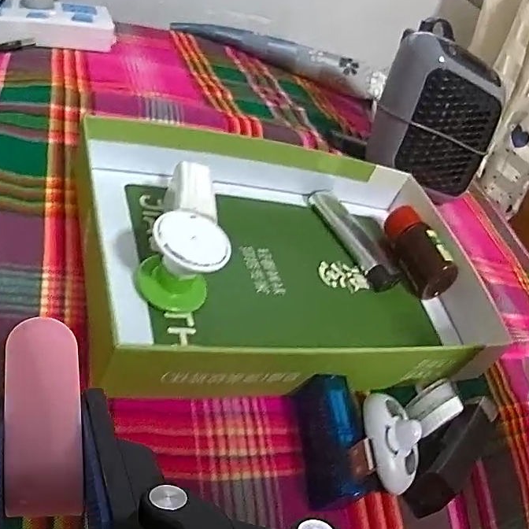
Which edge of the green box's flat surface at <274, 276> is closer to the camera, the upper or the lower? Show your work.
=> Normal (right, down, forward): x=0.41, y=-0.67, z=-0.61
Result: The lower edge
